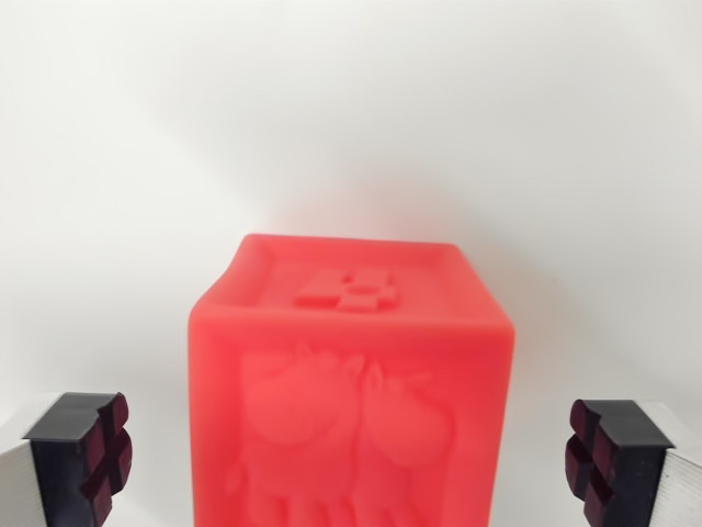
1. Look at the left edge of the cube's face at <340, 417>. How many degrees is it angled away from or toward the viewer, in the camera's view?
0 degrees.
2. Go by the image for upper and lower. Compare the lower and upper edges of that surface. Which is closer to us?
Upper.
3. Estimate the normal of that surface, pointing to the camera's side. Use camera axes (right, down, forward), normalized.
[0.01, 0.23, -0.97]
